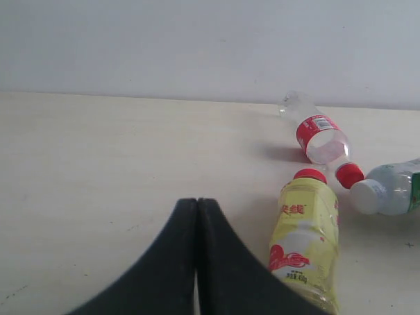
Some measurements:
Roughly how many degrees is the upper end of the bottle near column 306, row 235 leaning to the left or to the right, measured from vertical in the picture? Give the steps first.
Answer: Ends: upper column 306, row 168; lower column 305, row 309
Result: 1° right
